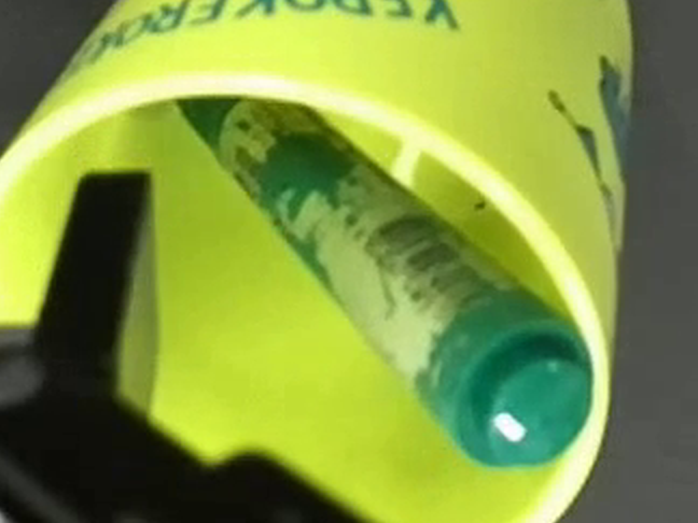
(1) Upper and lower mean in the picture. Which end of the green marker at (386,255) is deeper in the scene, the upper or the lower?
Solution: the upper end
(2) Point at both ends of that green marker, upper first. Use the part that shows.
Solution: (208,76) and (571,442)
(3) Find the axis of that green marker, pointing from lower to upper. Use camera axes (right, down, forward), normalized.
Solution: [-0.41, -0.44, 0.80]
